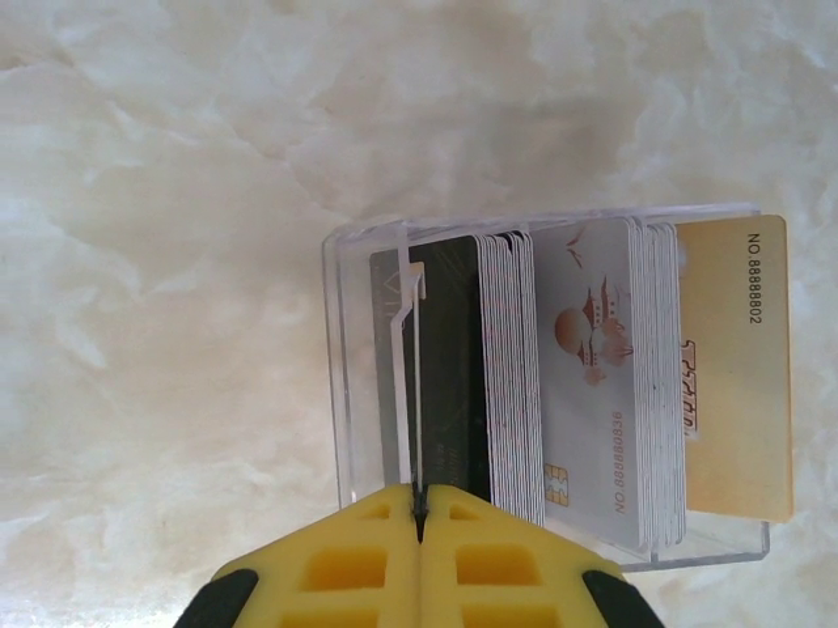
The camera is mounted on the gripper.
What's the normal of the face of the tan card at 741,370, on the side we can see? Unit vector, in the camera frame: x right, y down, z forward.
x=-0.51, y=0.04, z=-0.86
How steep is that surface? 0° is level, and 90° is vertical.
45°
